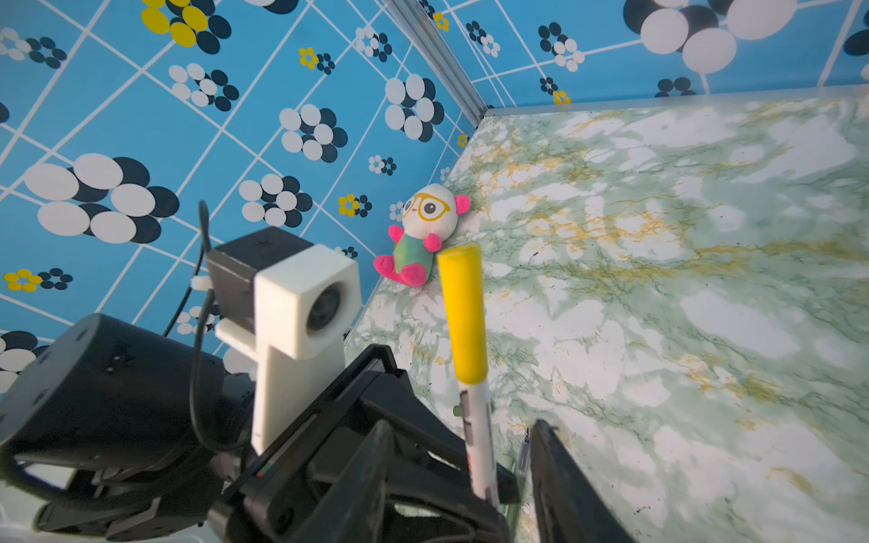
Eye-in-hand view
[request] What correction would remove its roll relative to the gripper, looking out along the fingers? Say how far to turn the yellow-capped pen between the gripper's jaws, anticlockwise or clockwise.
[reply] turn it clockwise by 6°
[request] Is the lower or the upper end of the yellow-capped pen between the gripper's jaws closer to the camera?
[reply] the upper end
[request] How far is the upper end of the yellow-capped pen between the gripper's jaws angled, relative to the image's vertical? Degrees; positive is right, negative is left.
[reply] -6
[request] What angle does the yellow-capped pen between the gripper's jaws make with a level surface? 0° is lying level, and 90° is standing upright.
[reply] 47°
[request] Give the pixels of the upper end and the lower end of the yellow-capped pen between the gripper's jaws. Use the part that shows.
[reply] x=459, y=246 and x=486, y=508
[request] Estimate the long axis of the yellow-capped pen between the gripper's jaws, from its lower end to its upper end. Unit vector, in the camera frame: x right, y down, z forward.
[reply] (-0.13, -0.91, -0.40)
